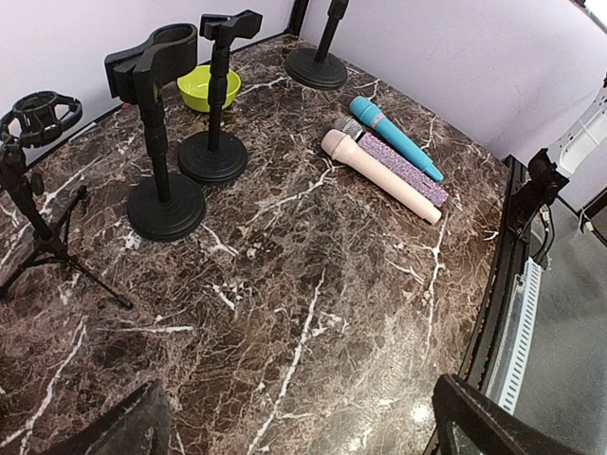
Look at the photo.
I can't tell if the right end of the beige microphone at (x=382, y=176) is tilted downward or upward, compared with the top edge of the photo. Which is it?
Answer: Down
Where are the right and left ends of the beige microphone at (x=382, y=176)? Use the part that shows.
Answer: (x=438, y=220) and (x=325, y=135)
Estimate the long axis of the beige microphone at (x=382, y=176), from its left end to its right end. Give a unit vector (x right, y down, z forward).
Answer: x=0.79, y=0.60, z=-0.09
